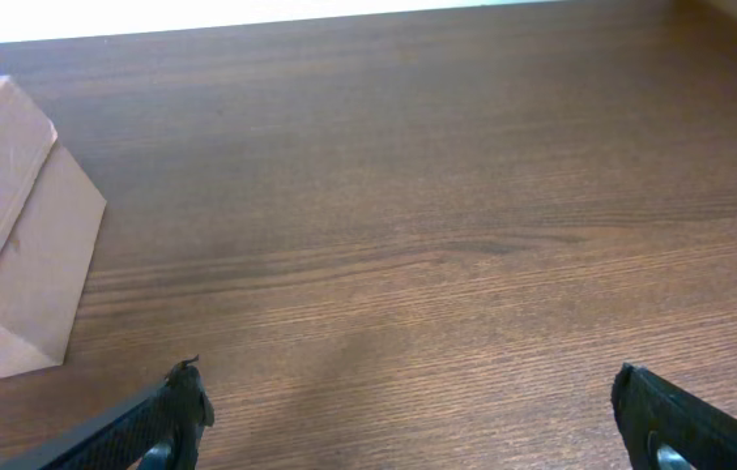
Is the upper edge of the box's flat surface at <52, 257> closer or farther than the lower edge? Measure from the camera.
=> farther
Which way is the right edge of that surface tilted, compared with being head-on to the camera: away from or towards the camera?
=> away
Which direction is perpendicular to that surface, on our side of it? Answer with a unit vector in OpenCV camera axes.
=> x=0.97, y=-0.23, z=0.07
